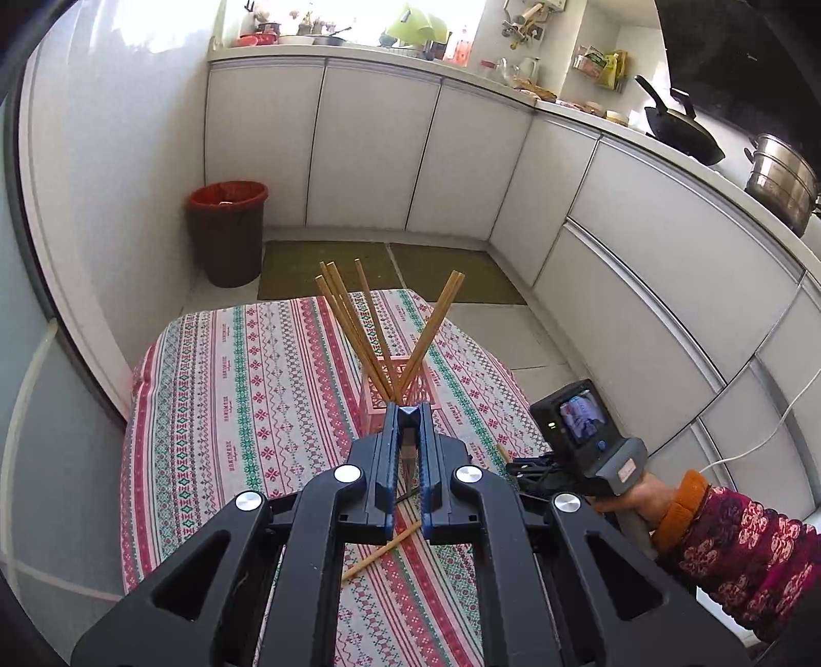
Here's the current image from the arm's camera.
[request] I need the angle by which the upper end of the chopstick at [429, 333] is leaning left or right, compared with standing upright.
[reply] right by 8°
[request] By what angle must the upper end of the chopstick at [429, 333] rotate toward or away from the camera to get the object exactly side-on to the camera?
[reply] turn it away from the camera by 4°
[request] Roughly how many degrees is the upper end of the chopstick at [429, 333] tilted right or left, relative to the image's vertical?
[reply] right by 26°
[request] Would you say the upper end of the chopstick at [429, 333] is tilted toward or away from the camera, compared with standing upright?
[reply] away
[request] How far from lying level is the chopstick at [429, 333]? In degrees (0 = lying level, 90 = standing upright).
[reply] 52°
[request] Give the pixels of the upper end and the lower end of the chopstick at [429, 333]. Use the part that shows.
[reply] [459, 272] and [398, 394]
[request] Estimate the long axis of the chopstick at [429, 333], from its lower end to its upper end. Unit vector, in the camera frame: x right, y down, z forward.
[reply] [0.44, -0.90, -0.09]
